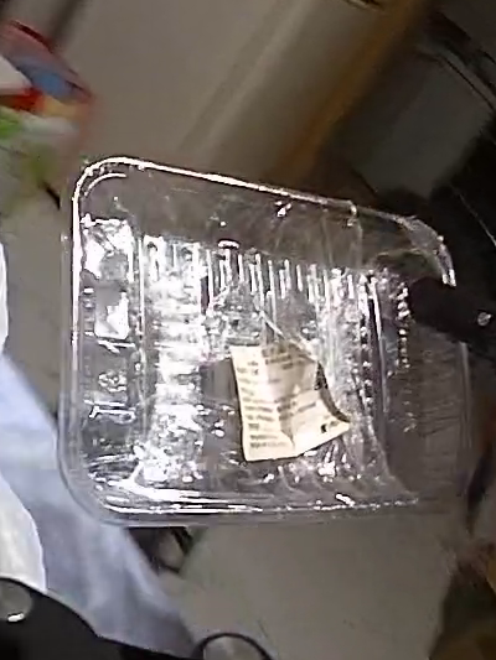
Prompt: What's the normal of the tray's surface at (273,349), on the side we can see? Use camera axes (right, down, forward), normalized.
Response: (0.61, -0.33, -0.72)

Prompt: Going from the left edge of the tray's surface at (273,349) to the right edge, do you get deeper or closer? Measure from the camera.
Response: deeper

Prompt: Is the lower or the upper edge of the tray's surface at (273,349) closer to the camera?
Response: the lower edge

